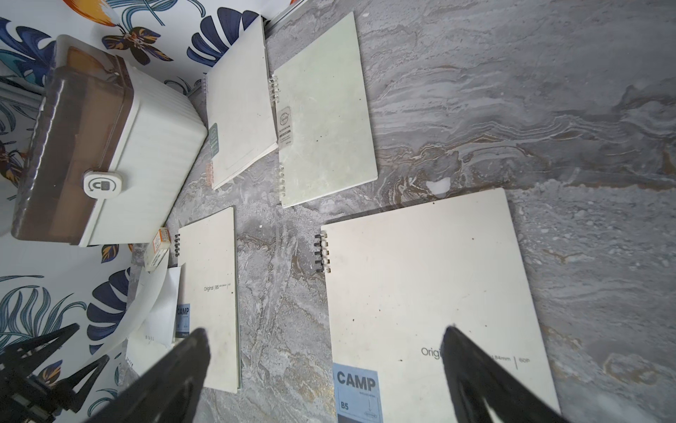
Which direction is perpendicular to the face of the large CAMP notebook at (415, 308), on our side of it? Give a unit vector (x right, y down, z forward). (-0.54, -0.12, -0.83)
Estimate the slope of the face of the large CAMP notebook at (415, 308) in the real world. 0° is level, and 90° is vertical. 1 degree
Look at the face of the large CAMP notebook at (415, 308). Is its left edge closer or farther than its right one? Farther
